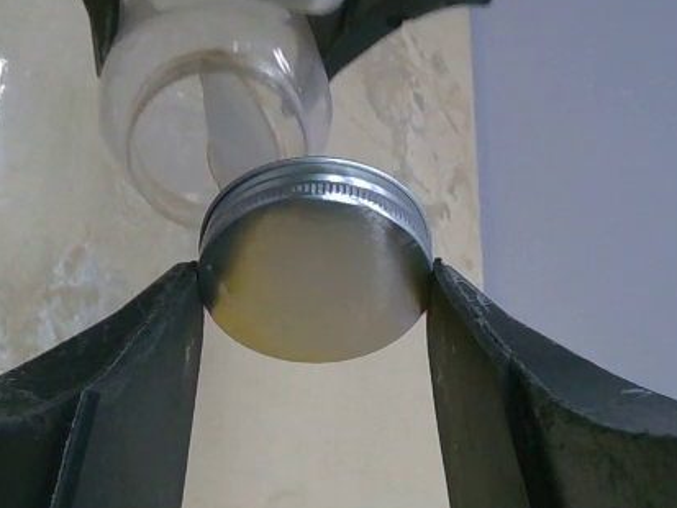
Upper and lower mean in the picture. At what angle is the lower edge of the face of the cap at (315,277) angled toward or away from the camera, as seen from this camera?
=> 44° away
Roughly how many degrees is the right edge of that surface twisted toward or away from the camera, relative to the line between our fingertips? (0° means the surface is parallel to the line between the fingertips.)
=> 0°
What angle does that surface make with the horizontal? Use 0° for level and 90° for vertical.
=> 62°
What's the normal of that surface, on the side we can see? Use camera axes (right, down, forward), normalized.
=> (0.02, 0.67, -0.74)
